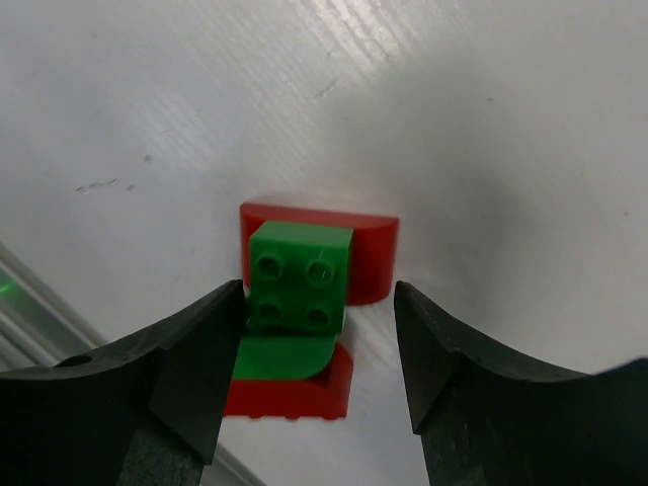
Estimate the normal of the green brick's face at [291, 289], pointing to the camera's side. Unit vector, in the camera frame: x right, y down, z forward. (-0.06, 0.35, -0.94)
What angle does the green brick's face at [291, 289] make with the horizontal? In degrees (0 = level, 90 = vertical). 6 degrees
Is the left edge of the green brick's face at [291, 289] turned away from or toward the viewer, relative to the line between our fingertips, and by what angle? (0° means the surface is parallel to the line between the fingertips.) 2 degrees away from the viewer
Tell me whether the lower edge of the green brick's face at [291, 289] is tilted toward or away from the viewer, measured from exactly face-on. Away from the viewer
